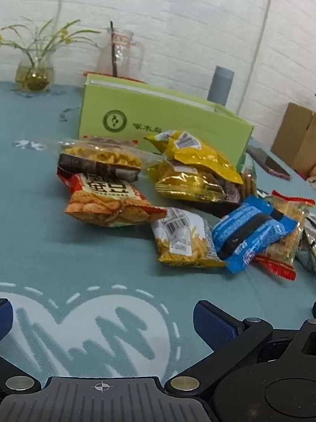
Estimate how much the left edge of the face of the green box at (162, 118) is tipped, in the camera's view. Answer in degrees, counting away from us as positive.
-13
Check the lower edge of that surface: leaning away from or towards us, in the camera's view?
away
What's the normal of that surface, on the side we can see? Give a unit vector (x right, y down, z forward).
x=0.19, y=0.56, z=-0.81
